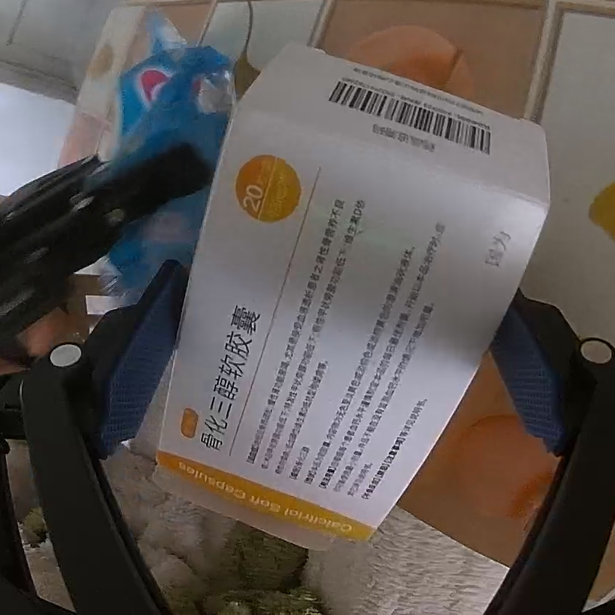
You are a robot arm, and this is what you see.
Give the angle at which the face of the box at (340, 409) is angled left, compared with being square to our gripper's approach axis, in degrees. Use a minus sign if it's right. 8
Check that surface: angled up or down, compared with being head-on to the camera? down
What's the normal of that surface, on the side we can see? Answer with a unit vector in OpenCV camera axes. (-0.18, 0.40, -0.90)
